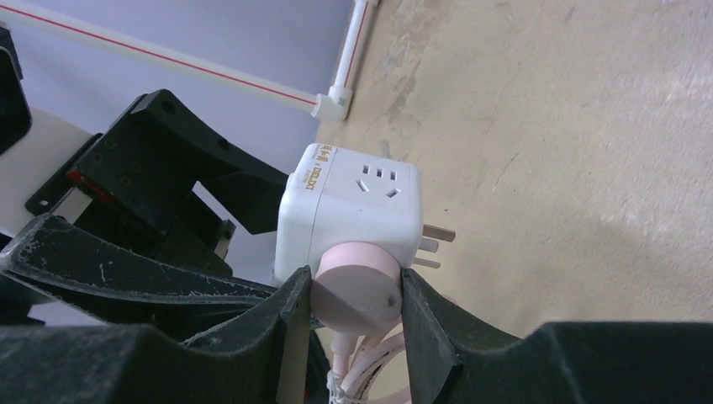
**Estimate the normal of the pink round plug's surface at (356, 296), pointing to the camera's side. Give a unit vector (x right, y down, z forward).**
[-0.09, 0.42, -0.90]

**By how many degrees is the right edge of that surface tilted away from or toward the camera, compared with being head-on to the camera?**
7 degrees toward the camera.

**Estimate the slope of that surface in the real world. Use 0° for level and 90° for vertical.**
68 degrees.

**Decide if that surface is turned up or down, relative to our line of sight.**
Down.

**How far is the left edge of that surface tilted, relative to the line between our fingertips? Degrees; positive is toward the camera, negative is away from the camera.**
-4

